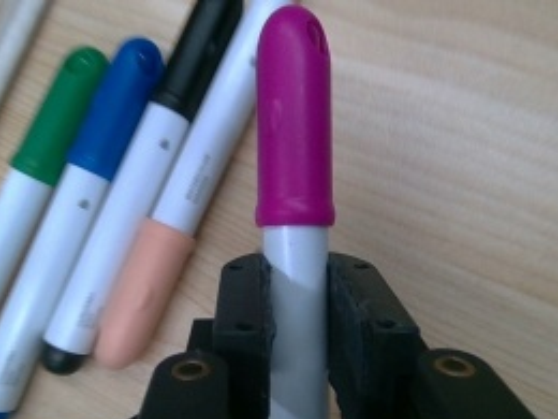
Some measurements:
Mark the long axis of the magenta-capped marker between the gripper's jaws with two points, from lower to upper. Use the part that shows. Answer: 300,225 and 290,7
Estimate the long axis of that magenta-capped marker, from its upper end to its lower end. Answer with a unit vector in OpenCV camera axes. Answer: x=0.05, y=1.00, z=-0.07
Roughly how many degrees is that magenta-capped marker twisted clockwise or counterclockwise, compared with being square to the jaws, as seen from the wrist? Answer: 3° counterclockwise
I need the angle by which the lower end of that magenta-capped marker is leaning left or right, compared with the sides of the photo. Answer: 3° right
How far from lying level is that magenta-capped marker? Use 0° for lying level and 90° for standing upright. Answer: 7°
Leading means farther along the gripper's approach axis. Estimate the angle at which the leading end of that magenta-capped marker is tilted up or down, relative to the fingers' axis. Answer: 74° up
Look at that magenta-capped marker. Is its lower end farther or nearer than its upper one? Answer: nearer
